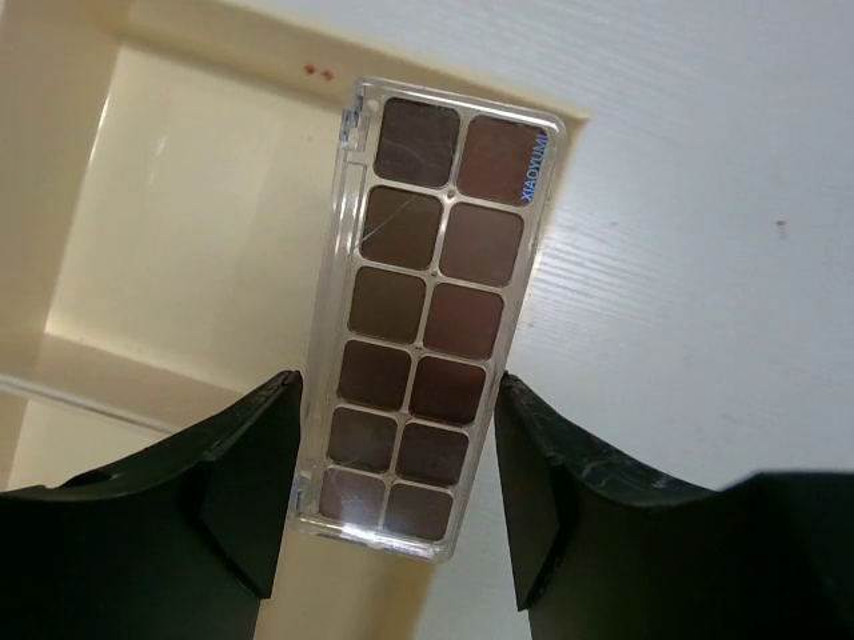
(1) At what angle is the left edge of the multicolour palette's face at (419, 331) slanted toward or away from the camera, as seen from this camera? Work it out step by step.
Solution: Normal (right, down, forward): (-0.06, 0.23, -0.97)
Result: Away by 4 deg
